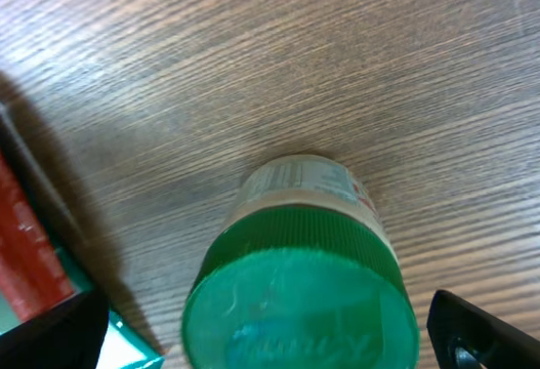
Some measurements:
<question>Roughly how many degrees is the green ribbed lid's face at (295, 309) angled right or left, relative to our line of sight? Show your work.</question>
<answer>Normal (right, down, forward): (-0.09, 0.31, -0.95)
Result: 2 degrees left.</answer>
